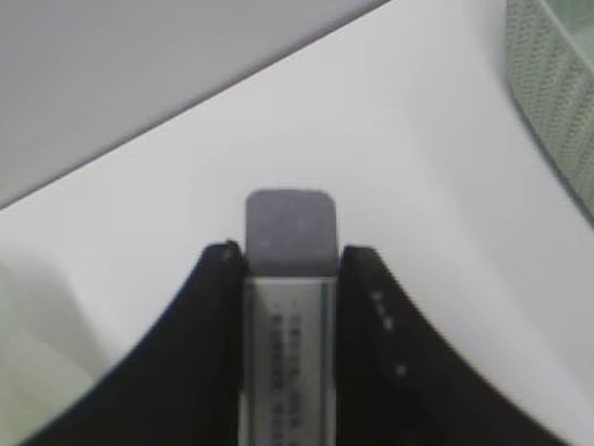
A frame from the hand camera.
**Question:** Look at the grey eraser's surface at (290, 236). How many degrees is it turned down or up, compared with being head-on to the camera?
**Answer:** 19° up

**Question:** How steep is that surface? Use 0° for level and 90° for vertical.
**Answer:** 3°

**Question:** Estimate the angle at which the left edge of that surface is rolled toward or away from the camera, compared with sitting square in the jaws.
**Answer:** 5° away

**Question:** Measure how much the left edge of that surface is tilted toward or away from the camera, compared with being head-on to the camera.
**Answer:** 4° away

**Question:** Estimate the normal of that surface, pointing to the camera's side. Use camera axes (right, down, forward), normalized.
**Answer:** [-0.06, -0.33, -0.94]

